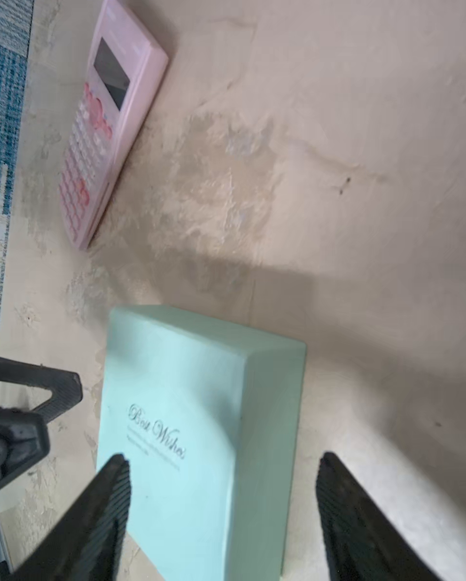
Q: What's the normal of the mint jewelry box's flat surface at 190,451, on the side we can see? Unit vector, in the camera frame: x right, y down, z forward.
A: (-0.62, -0.05, -0.78)
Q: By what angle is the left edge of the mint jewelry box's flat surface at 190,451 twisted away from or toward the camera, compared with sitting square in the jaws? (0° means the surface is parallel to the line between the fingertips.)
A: 40° away from the camera
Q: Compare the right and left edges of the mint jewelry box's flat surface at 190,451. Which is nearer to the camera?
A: the right edge
